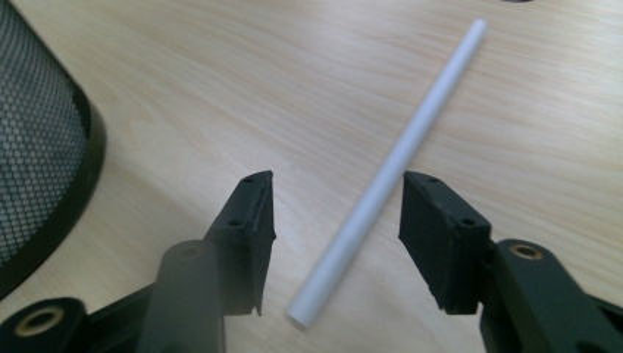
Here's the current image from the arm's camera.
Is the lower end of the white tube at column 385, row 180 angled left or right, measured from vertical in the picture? left
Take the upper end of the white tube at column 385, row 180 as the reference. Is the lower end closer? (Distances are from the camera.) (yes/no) yes
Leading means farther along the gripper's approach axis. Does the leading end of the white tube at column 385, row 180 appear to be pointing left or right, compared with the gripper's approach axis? right
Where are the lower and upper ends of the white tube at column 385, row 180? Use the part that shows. column 296, row 324 and column 484, row 20
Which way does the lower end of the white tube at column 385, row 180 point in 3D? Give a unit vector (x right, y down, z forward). (-0.55, 0.75, -0.37)
